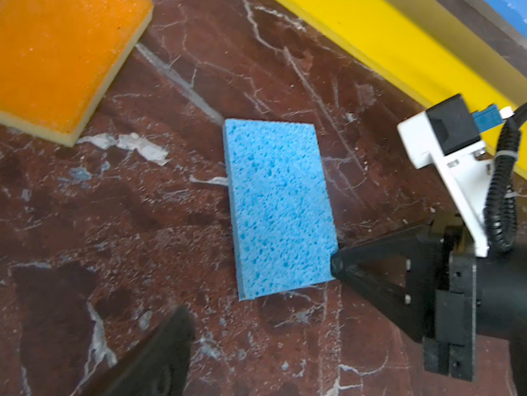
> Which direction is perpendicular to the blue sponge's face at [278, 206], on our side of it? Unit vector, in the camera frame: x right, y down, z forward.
(0.31, -0.30, -0.90)
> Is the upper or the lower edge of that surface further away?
Upper
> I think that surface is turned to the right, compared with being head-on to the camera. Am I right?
Yes
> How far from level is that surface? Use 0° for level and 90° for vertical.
1 degree
